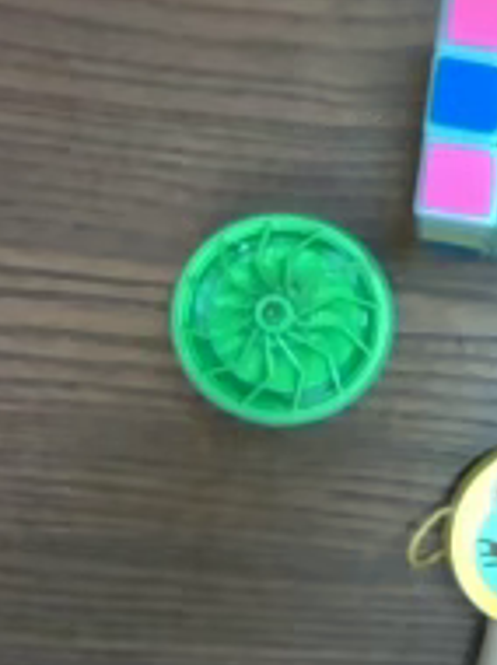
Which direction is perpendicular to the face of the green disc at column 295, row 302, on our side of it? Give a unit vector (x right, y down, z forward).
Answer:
(-0.17, -0.08, -0.98)
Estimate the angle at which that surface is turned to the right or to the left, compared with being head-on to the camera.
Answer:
8° left.
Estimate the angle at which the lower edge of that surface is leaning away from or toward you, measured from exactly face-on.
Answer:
6° toward.
